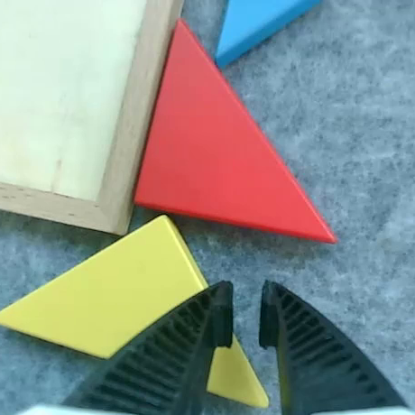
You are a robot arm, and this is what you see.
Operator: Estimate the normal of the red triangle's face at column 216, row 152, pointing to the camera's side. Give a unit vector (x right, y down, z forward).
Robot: (-0.24, -0.17, -0.95)
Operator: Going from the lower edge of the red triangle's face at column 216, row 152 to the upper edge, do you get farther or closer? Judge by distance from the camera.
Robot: farther
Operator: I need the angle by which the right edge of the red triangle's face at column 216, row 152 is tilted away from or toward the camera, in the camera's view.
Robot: toward by 13 degrees
